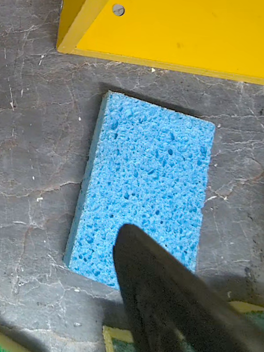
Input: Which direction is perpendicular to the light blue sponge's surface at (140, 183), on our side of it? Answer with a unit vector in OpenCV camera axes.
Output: (0.40, 0.01, -0.92)
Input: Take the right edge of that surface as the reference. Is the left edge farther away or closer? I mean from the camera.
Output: Closer.
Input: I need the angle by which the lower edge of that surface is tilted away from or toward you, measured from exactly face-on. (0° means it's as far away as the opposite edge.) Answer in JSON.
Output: {"direction": "away", "degrees": 2}
